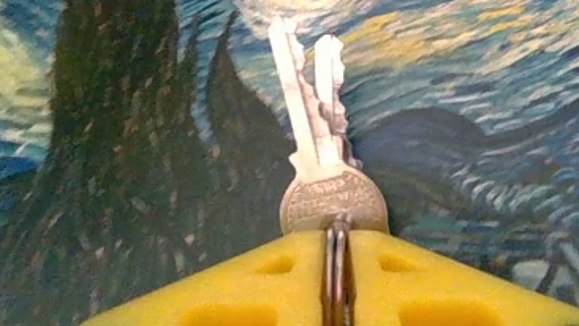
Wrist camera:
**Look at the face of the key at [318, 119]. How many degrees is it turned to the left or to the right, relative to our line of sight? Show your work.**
Normal (right, down, forward): [-0.15, -0.27, -0.95]
Result: Left by 7 deg.

